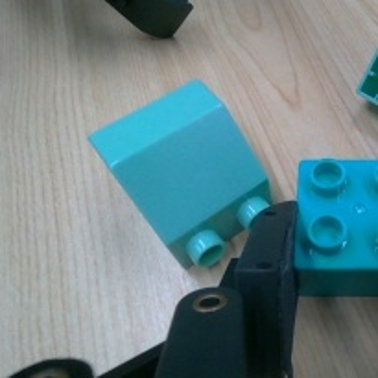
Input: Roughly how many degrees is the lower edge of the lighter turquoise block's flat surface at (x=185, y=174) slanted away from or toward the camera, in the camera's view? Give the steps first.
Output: Normal (right, down, forward): x=0.10, y=0.09, z=-0.99
Result: Away from the camera by 3 degrees
